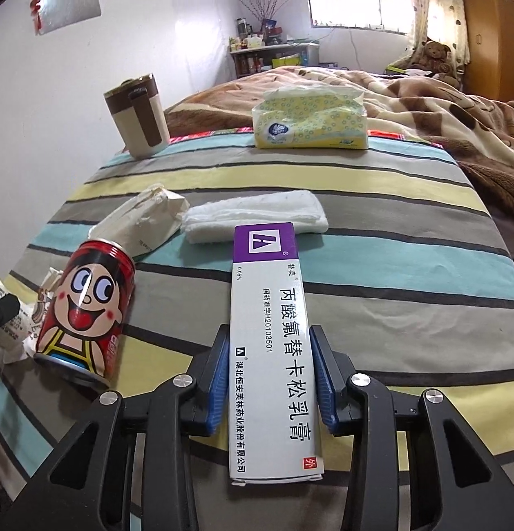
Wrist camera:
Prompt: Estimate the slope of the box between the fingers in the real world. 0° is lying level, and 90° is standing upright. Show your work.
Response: Ends: upper 265,224; lower 274,484
Axis, lower to upper (right, down, forward): (0.00, -0.76, 0.65)
Up: (-0.16, -0.65, -0.74)
Result: 1°.

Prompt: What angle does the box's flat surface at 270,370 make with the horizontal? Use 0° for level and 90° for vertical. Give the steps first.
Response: Normal (right, down, forward): (-0.11, -0.64, -0.76)
Up: (-0.16, -0.65, -0.74)
Result: 3°.

